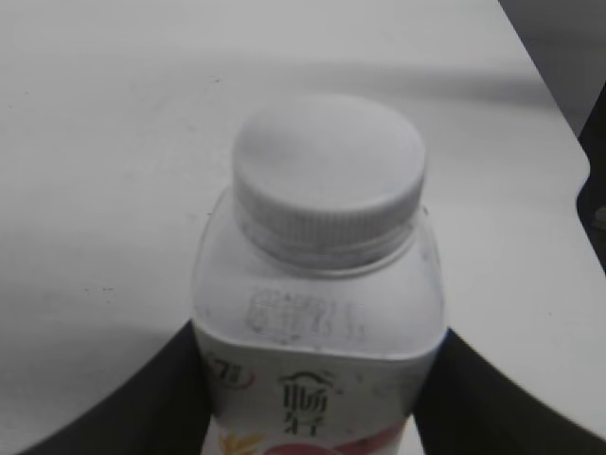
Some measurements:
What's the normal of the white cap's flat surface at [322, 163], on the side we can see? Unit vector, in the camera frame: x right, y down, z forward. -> x=0.05, y=-0.61, z=-0.79
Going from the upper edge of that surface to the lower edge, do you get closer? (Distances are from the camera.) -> yes
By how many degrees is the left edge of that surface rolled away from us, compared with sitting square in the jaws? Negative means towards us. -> -3
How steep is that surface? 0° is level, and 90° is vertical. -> 6°
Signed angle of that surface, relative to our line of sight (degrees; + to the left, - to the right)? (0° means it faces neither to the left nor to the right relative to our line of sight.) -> -7
